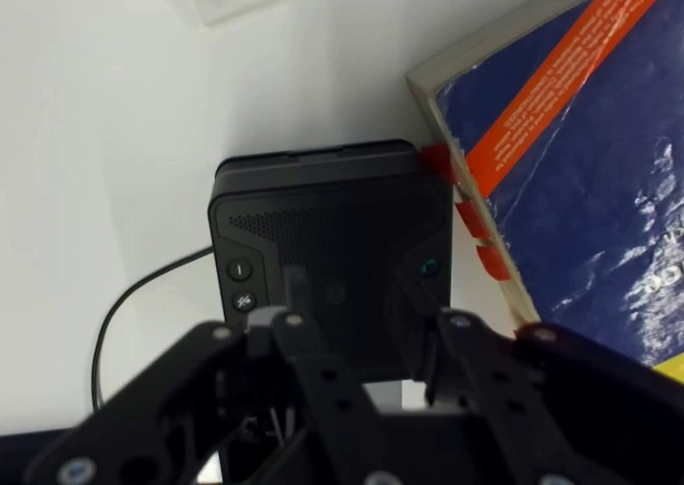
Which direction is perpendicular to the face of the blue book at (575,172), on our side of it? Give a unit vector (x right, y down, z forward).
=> x=0.17, y=0.35, z=-0.92
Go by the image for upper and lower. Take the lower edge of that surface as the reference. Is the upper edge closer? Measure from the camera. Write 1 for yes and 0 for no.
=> 1
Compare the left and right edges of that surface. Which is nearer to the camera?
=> The left edge.
